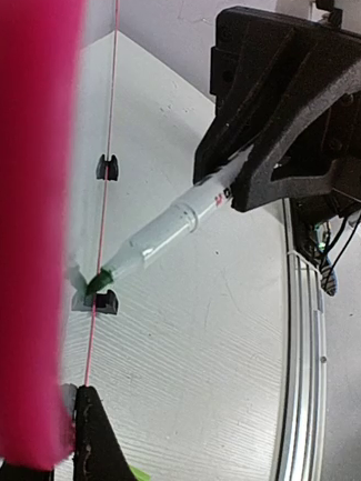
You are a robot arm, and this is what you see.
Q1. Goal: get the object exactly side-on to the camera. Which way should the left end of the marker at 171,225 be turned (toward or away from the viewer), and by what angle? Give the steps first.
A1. Ends: left 85,293; right 254,154
Axis, right to left (right, down, forward): [-0.62, 0.53, -0.58]
Result: turn it 39 deg away from the viewer

